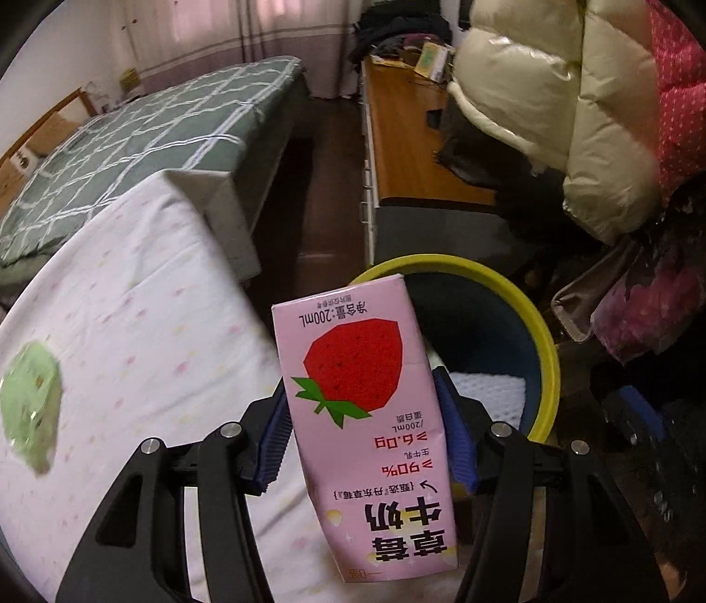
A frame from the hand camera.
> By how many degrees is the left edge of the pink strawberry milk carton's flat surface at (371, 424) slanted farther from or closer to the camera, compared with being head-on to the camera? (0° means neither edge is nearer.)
Farther from the camera by 4°
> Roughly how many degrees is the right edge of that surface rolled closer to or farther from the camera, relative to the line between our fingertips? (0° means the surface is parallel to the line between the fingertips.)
Closer to the camera by 7°
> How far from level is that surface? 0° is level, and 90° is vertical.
16°
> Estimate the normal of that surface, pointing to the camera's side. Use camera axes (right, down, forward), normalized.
[-0.13, -0.28, -0.95]
